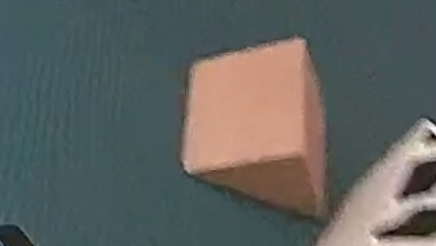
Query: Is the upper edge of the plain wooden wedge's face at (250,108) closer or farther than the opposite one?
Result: Farther.
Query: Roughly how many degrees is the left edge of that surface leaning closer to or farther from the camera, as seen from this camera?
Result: Farther by 20 degrees.
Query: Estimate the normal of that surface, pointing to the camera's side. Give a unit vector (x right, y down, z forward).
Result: (-0.31, -0.54, -0.78)
